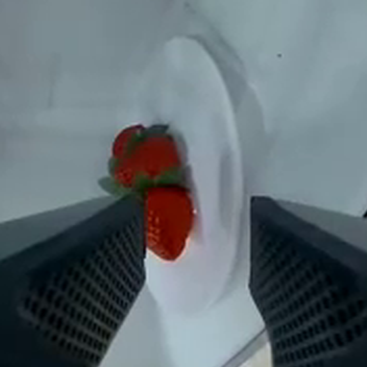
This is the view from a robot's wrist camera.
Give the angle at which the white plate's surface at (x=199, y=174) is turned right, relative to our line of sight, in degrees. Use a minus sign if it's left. -62
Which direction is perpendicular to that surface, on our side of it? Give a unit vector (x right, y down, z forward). (-0.90, 0.07, -0.43)
